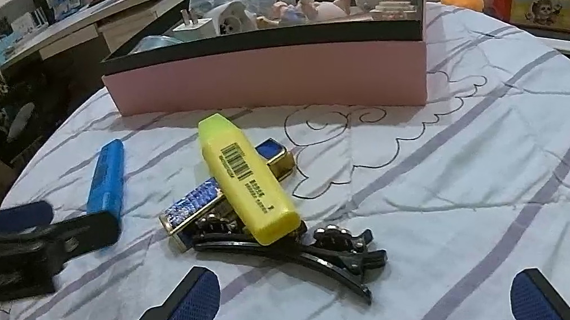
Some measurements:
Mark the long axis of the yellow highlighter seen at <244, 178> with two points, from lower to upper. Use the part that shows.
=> <286, 236> and <205, 117>
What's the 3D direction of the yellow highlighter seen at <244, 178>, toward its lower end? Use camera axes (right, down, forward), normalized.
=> [0.46, 0.51, -0.72]
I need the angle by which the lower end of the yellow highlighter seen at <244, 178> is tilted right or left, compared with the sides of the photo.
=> 34° right
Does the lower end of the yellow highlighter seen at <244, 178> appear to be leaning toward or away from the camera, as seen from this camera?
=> toward
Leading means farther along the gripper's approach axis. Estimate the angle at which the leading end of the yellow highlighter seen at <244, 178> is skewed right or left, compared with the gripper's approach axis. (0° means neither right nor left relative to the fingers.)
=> 41° left
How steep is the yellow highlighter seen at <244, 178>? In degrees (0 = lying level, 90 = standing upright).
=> 3°
